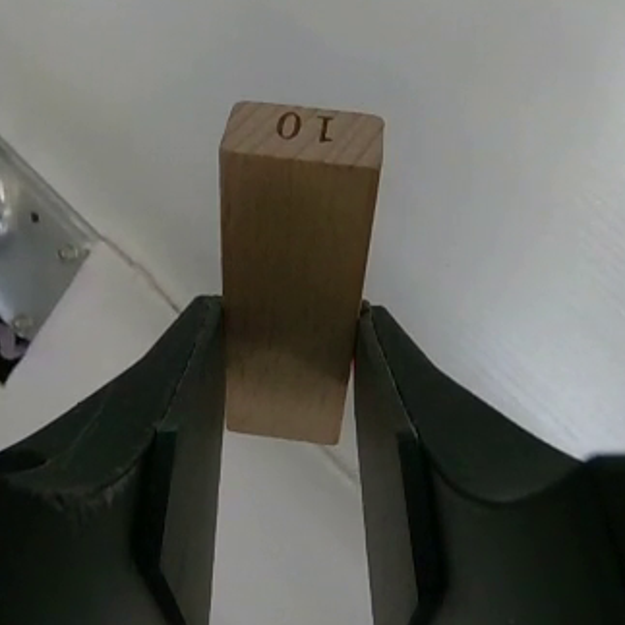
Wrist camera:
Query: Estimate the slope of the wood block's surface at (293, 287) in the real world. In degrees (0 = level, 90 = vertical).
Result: 30°
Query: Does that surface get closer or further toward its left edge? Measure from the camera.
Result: Further
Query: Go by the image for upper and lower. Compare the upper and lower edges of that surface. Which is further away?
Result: Lower
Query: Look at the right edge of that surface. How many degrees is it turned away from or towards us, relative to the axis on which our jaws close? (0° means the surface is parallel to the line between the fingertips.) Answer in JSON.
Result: {"direction": "towards", "degrees": 8}
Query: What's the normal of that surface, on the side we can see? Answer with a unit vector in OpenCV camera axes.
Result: (-0.13, 0.70, -0.70)
